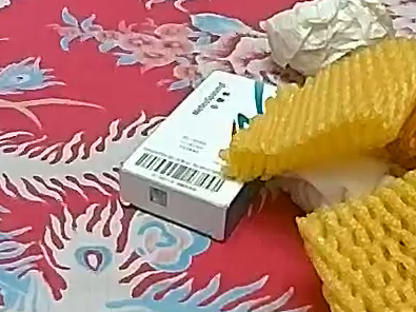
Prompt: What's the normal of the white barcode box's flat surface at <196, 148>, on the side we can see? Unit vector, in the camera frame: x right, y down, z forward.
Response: x=0.03, y=-0.78, z=-0.63

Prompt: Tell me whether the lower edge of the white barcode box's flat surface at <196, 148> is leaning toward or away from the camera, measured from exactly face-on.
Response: Toward.

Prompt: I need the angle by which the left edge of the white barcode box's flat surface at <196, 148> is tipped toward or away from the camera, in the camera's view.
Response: Toward by 2°.

